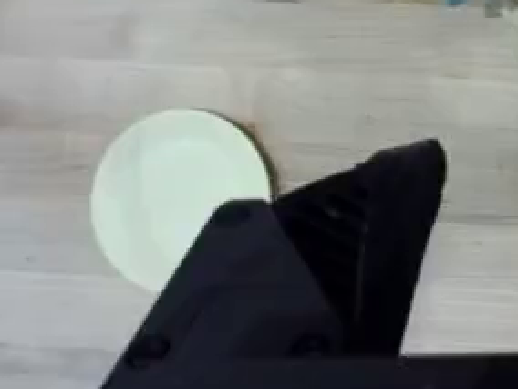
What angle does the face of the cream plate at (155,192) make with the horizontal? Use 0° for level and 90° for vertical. 2°
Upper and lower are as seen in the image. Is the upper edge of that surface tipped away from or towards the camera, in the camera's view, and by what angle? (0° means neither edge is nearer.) 6° towards
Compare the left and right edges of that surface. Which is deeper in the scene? Left
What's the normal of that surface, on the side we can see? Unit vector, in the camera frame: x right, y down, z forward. (-0.50, 0.09, -0.86)
